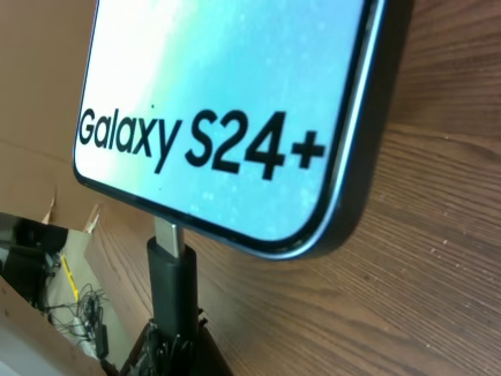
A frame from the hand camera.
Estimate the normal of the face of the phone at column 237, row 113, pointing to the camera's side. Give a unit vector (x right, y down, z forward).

(-0.61, -0.14, -0.78)

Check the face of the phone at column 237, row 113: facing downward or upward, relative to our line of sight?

upward

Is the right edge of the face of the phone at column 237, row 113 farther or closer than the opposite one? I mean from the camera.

closer

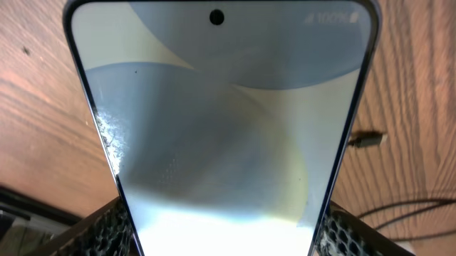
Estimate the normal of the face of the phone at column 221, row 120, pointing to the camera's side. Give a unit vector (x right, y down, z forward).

(-0.05, 0.46, -0.88)

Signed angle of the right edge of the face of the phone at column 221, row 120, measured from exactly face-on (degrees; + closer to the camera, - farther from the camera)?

5

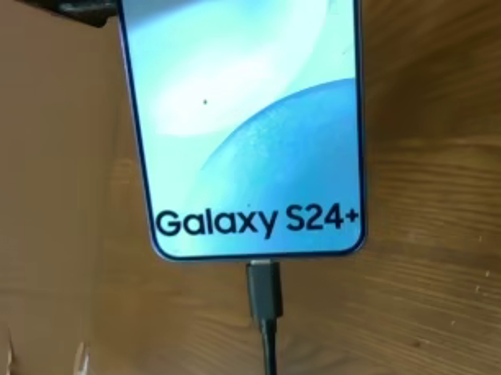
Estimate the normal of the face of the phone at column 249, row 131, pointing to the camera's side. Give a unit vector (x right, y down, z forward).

(-0.17, 0.09, -0.98)

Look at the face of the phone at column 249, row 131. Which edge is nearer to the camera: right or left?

the right edge

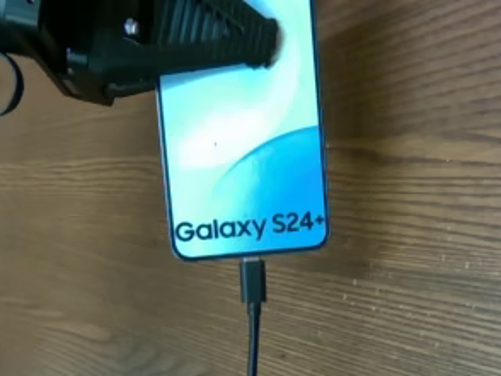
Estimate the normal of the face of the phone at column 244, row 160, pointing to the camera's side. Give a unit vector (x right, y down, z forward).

(0.07, -0.11, -0.99)

